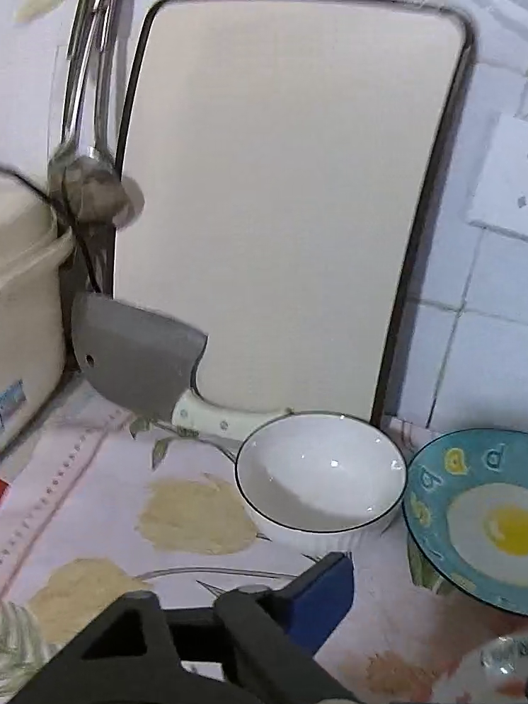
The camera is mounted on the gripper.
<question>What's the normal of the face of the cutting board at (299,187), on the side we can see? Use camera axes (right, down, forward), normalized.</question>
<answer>(-0.37, 0.34, -0.86)</answer>
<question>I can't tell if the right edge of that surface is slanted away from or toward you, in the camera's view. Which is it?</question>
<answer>Toward.</answer>
